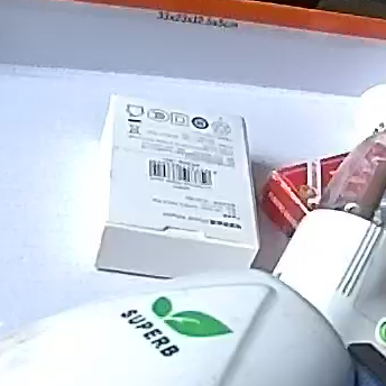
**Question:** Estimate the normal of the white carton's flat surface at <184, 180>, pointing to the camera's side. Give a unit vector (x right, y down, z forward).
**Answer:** (0.26, -0.69, -0.68)

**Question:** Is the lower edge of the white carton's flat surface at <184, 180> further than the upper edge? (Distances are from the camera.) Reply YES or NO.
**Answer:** NO

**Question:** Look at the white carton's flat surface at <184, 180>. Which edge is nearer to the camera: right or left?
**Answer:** Left.

